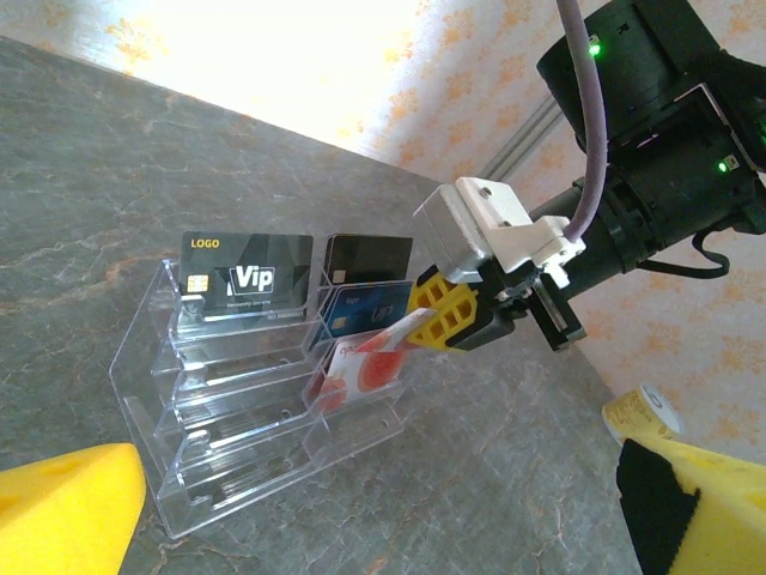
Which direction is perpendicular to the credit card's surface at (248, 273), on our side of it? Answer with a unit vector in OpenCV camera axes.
x=0.78, y=0.15, z=-0.60
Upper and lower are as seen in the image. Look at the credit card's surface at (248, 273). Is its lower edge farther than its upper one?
yes
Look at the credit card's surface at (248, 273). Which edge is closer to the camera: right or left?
the left edge
